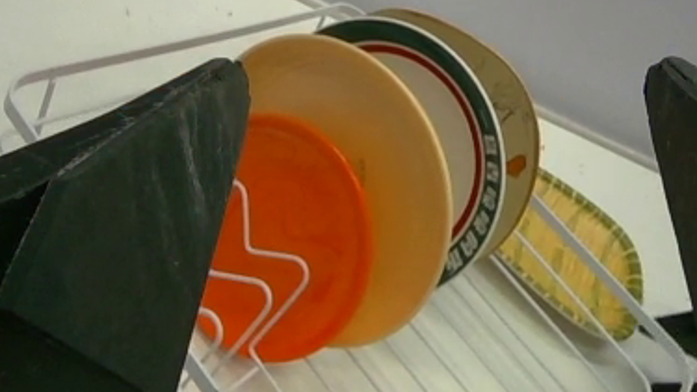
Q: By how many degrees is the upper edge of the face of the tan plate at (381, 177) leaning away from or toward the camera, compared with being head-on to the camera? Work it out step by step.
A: Normal (right, down, forward): (-0.46, 0.27, -0.84)
Result: Toward by 16°.
